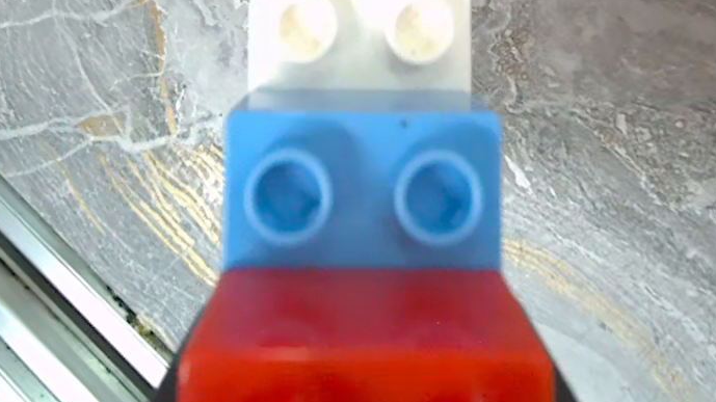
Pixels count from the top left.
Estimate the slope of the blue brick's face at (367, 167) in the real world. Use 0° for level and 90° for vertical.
17°
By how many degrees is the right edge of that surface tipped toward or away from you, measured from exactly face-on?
away by 3°
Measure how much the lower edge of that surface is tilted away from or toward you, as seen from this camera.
away by 14°
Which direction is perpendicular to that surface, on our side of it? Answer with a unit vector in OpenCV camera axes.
x=0.05, y=0.29, z=-0.96
